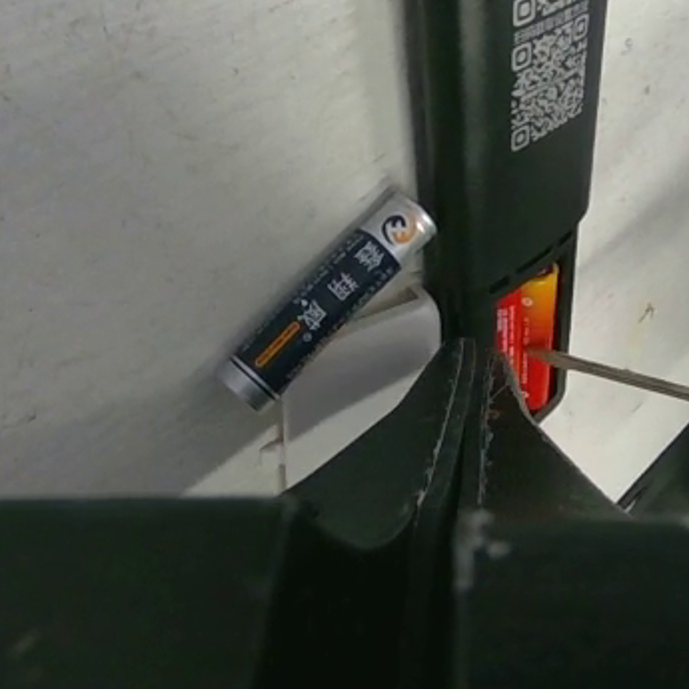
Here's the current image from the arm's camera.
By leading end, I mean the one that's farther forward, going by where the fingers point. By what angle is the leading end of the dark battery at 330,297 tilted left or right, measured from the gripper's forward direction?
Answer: Right by 40°
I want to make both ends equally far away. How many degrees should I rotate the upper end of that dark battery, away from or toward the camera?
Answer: Turn it toward the camera by 10°
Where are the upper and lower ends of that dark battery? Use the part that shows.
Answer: 420,206 and 235,392
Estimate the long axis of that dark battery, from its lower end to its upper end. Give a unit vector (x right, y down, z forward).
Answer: [0.68, -0.72, 0.13]
